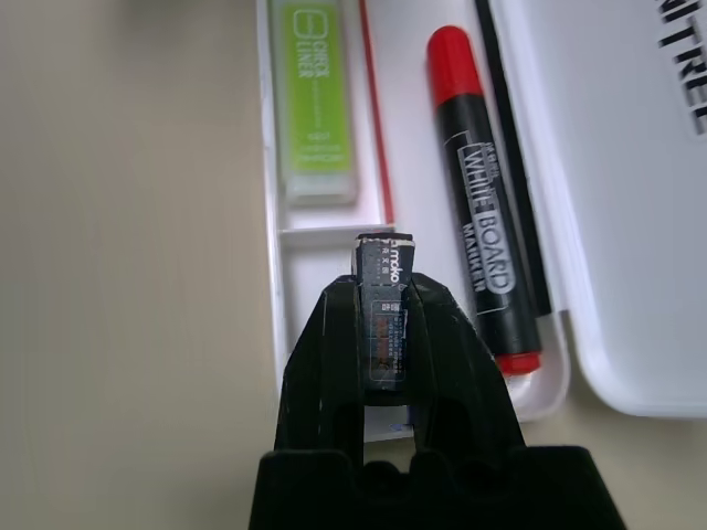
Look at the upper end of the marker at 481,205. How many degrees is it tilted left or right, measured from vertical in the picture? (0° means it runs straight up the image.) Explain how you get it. Ends: upper 443,27; lower 517,374
Result: left by 12°
